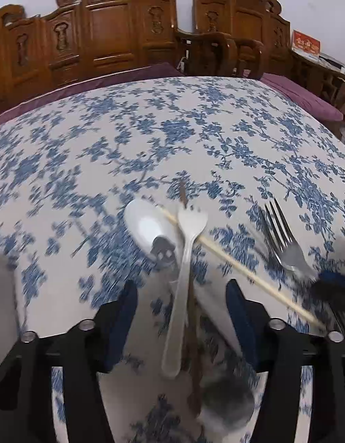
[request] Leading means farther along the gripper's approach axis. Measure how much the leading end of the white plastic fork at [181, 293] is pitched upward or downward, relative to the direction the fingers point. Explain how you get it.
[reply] Ends: upper [194, 207]; lower [167, 378]
Axis, lower to upper (right, down, forward): [0.17, -0.90, 0.41]
Fingers: [0.03, -0.22, 0.98]
Result: upward by 53°
